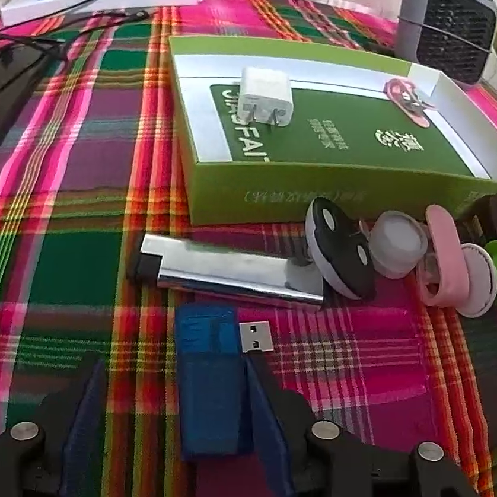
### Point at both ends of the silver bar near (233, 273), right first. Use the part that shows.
(326, 291) and (139, 254)

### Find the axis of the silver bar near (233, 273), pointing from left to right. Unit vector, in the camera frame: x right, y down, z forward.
[0.97, 0.20, 0.12]

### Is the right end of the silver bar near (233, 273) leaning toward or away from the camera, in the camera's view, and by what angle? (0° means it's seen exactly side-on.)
Away from the camera by 6 degrees.

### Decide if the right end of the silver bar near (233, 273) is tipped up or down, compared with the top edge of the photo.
Down.

